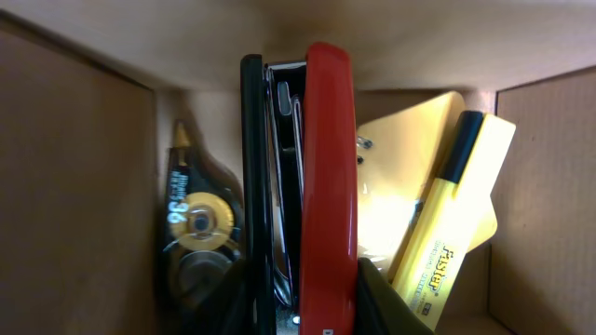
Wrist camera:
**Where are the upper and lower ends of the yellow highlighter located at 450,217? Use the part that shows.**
491,114 and 410,317

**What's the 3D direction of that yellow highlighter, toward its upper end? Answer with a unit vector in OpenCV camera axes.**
[0.33, -0.94, -0.08]

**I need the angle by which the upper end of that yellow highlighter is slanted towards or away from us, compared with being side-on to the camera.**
4° towards us

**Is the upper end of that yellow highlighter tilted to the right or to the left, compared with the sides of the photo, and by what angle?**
22° to the right

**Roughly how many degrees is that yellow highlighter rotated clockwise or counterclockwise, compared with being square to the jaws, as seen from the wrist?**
20° clockwise

